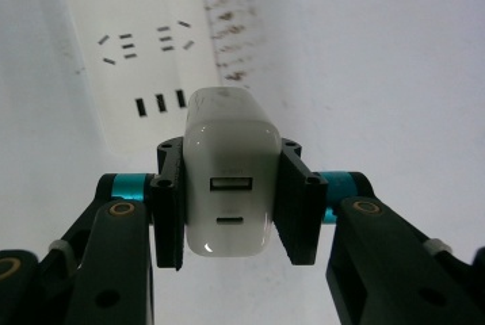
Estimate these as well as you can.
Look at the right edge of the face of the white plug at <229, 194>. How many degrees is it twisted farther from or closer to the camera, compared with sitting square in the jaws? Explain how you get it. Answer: Normal (right, down, forward): (0.15, 0.33, -0.93)
Line between the fingertips: (0.99, 0.01, 0.16)
Result: 0°
